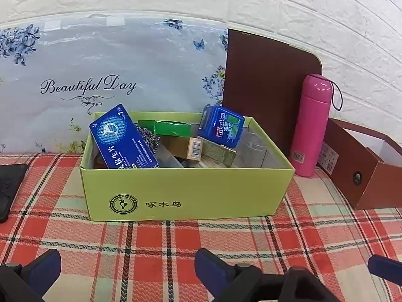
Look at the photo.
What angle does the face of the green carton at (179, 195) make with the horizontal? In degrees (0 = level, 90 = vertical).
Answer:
87°
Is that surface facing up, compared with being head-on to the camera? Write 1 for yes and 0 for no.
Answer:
0
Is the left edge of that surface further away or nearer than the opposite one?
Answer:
nearer
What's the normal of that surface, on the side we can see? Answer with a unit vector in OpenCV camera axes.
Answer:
[0.23, 0.56, -0.80]
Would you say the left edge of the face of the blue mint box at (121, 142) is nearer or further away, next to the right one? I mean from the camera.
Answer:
further away
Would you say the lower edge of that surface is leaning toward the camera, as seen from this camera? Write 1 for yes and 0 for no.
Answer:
1
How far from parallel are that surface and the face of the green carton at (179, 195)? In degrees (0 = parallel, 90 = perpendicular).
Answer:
60°
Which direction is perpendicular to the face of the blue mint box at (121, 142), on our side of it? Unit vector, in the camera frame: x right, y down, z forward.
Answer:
[-0.09, -0.38, -0.92]
